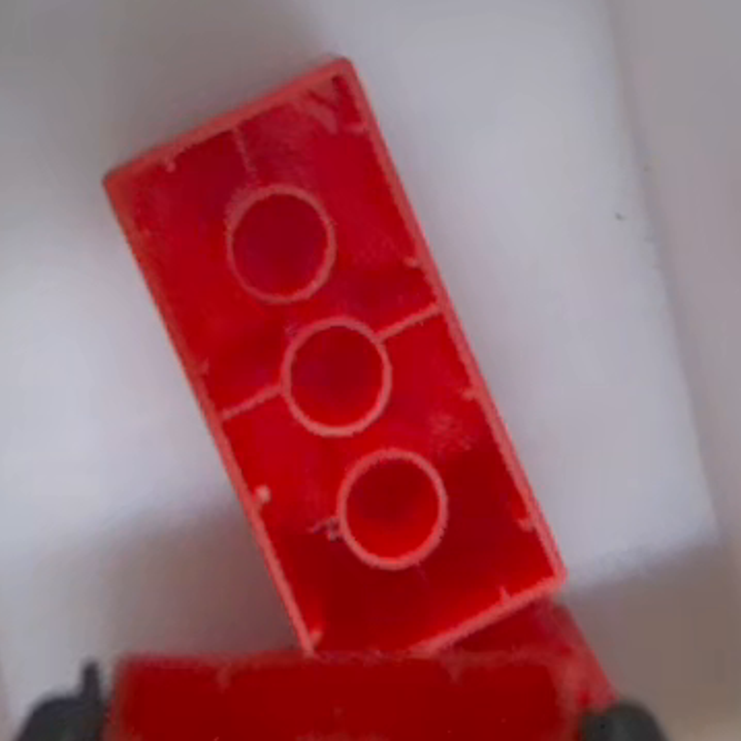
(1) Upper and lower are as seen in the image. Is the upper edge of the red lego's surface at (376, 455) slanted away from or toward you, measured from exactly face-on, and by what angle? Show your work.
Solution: Normal (right, down, forward): [0.05, 0.16, -0.99]
Result: 12° toward.
